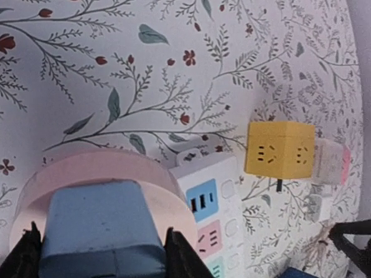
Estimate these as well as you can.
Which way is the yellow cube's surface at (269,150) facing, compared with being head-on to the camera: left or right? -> Left.
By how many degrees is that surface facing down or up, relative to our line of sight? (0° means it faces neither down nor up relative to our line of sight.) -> Up by 2°.
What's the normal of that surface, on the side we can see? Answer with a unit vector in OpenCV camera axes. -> (-0.81, -0.07, -0.58)
